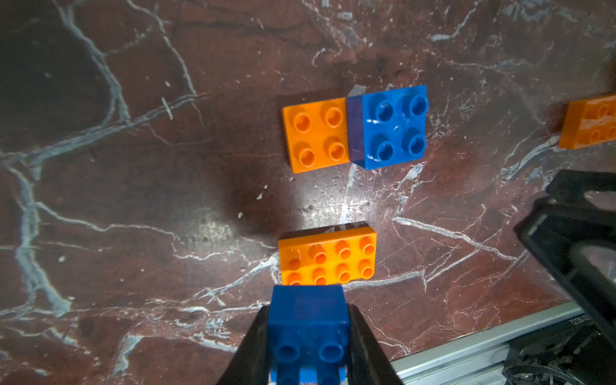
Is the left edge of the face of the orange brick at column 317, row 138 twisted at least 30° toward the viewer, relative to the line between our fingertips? Nope.
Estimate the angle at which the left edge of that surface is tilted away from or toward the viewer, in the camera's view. Toward by 17°.
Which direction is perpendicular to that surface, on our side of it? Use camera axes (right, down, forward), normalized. (0.25, 0.30, -0.92)
